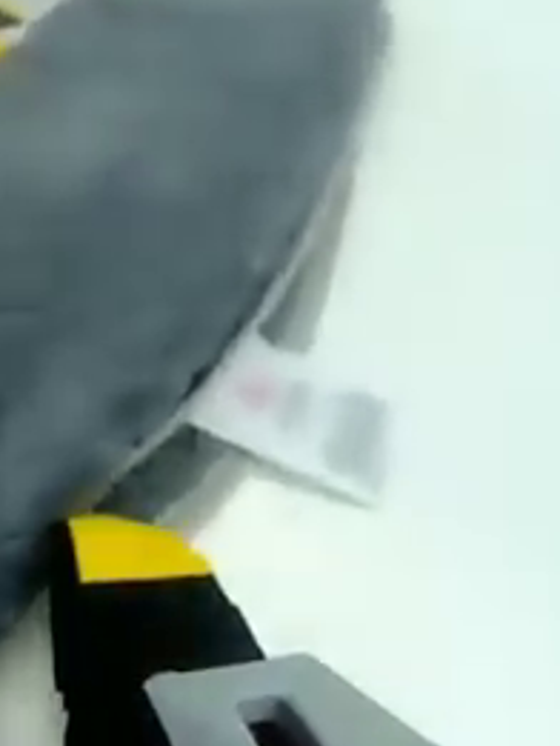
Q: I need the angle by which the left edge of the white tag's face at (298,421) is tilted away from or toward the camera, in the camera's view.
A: 7 deg toward
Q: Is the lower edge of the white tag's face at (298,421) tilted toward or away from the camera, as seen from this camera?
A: toward
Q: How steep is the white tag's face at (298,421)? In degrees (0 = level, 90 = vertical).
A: 1 deg
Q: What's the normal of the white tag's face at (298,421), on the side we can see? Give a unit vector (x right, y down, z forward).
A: x=0.07, y=-0.59, z=-0.80
